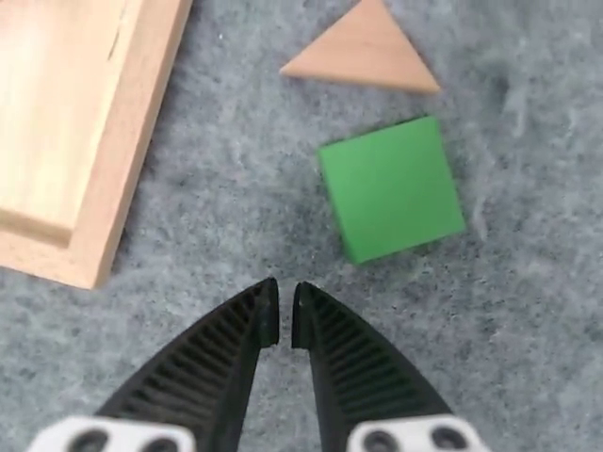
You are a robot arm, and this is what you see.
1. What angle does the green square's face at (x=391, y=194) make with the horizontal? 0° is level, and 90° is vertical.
2°
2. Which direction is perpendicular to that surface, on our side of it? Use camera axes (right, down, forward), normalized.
[0.05, 0.03, -1.00]
